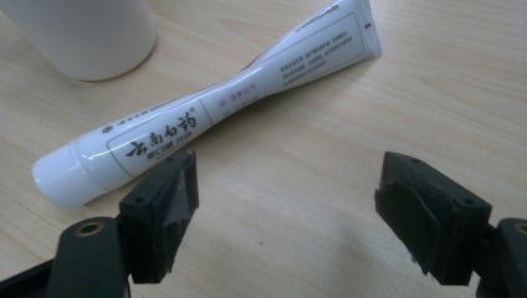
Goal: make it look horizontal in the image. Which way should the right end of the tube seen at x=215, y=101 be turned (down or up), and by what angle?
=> turn it 28 deg down
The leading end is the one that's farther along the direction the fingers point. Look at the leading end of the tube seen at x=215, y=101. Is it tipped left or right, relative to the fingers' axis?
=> right
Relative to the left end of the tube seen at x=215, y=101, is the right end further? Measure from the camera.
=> yes
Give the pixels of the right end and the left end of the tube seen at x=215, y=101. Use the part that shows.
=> x=373, y=17 and x=44, y=194
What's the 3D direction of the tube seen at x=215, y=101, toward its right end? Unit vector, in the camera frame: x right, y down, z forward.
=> [0.82, -0.51, 0.25]
